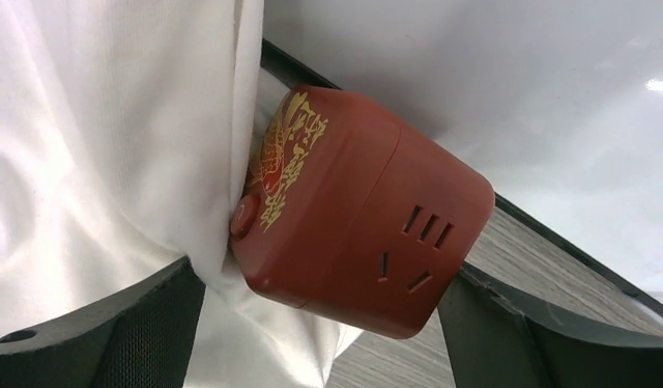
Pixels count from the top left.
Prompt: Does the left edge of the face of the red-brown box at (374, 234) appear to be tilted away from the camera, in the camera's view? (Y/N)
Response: N

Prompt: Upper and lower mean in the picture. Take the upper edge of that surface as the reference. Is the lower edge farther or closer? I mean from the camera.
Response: Farther

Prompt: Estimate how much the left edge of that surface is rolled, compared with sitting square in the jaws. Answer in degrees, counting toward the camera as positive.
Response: 15

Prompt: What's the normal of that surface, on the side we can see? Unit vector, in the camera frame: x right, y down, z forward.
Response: [0.27, 0.23, -0.94]

